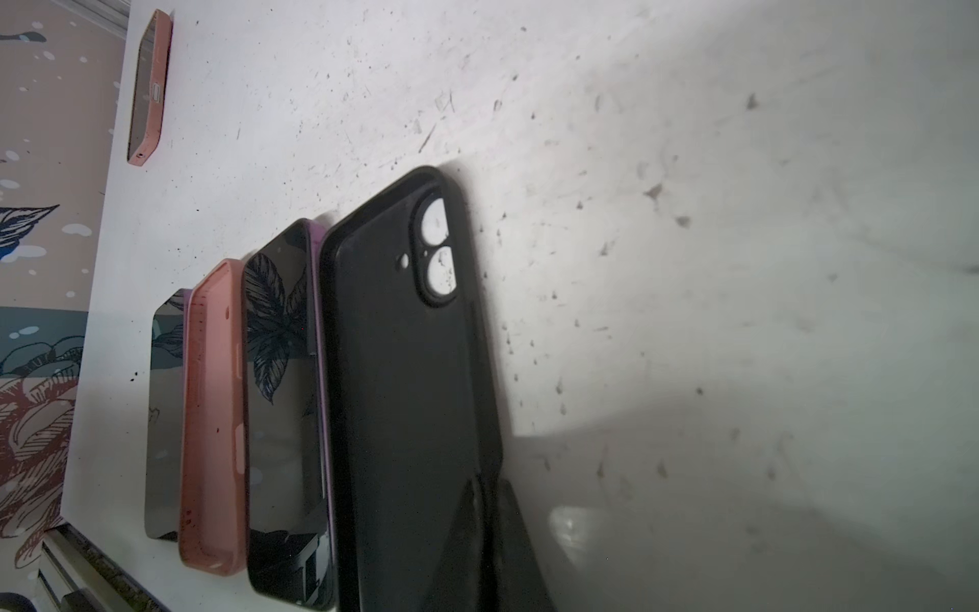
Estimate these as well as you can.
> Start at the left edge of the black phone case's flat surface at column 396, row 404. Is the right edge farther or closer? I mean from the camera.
closer
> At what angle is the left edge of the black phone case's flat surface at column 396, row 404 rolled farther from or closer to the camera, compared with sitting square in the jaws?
34 deg farther from the camera
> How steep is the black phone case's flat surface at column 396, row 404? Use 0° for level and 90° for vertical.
1 deg
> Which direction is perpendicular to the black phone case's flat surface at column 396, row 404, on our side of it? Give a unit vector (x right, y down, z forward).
(-0.55, -0.09, -0.83)
